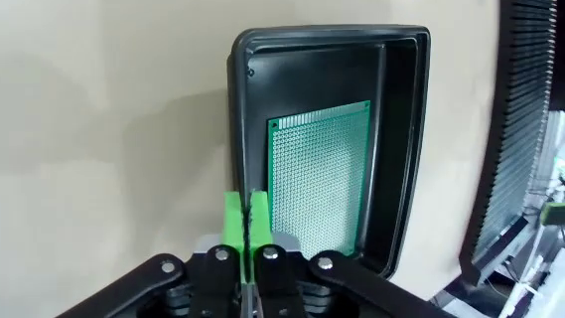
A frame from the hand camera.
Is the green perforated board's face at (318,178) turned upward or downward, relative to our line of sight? downward
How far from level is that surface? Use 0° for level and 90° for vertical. 2 degrees
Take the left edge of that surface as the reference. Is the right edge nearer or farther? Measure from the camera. farther
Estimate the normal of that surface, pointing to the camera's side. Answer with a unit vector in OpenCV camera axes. (0.51, 0.33, -0.80)
